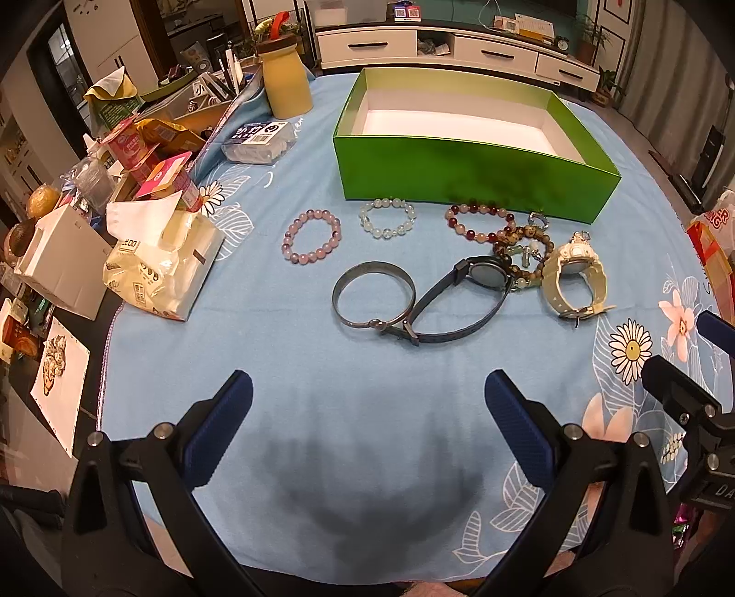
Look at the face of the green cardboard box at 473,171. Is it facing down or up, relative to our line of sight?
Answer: down
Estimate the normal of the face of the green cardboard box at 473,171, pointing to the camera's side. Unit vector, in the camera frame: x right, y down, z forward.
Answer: (-0.11, 0.90, -0.43)
